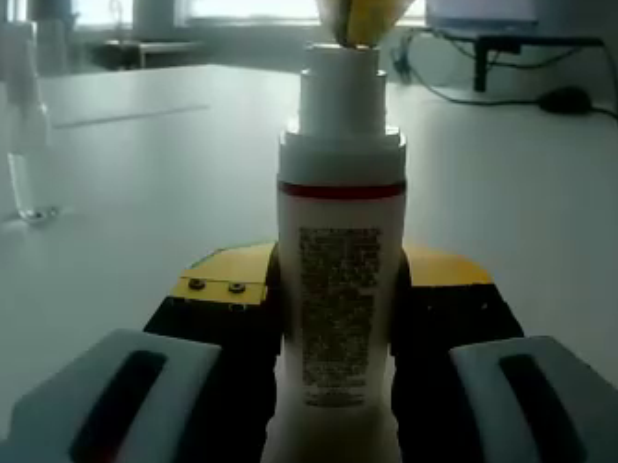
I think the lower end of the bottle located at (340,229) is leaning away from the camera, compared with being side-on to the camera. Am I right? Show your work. Ends: lower (333,409); upper (345,45)
Axis, upper to lower (right, down, forward): [-0.01, 0.91, 0.41]
Result: Yes
